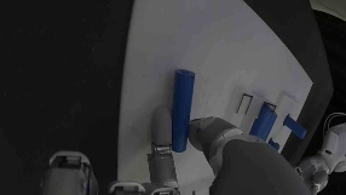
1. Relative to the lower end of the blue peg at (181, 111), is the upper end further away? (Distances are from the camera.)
No
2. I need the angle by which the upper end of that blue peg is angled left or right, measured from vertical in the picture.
4° right
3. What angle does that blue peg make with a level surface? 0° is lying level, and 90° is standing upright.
5°
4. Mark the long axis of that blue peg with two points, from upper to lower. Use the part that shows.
(184, 69) and (178, 152)
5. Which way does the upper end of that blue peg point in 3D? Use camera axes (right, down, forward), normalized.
x=0.05, y=-0.89, z=-0.46
